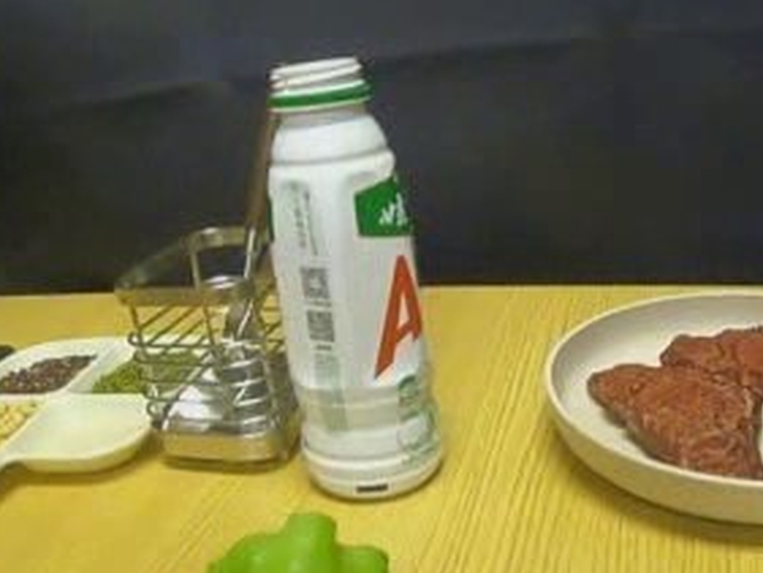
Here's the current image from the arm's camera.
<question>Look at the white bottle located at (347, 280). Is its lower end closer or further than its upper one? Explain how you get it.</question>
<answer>Ends: lower (375, 499); upper (315, 61)
Axis, upper to lower (right, down, forward): (0.10, 0.97, 0.24)
Result: Further</answer>
